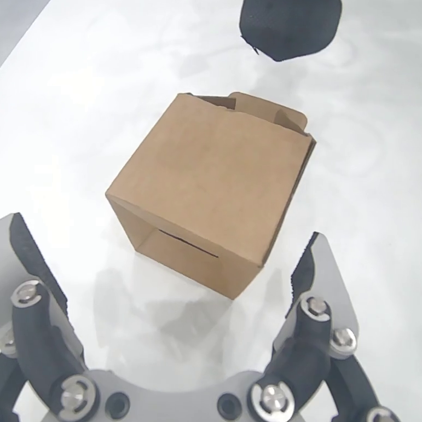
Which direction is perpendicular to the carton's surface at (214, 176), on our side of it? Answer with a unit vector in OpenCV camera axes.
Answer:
x=0.06, y=-0.45, z=-0.89
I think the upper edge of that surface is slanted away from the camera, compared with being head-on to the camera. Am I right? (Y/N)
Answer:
Y
